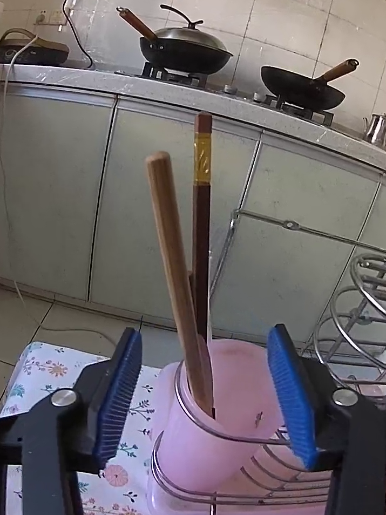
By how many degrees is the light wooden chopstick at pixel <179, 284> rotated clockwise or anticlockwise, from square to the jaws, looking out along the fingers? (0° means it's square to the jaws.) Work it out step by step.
Ends: lower <208, 415>; upper <154, 152>
Axis, upper to lower (right, down, forward): x=0.13, y=0.83, z=0.55
Fingers: x=0.02, y=-0.29, z=0.96
Result: 8° anticlockwise
